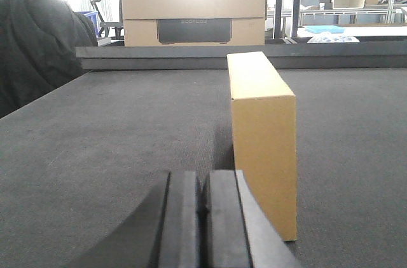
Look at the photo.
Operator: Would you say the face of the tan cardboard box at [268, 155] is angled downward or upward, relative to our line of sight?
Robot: down
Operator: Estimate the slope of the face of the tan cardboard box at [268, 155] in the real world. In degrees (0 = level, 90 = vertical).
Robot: 90°
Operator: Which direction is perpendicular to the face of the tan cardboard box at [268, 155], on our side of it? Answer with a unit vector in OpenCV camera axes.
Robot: (-0.03, 0.42, -0.91)
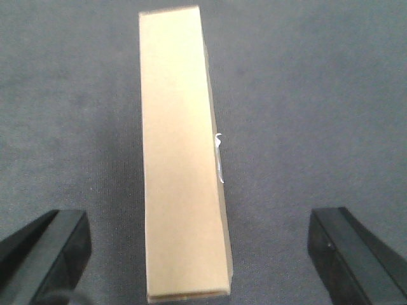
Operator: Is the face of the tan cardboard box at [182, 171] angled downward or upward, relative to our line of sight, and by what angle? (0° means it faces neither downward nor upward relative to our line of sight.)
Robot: up by 14°
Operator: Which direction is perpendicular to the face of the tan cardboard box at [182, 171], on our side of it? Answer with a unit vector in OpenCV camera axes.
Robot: (-0.08, -0.29, -0.95)
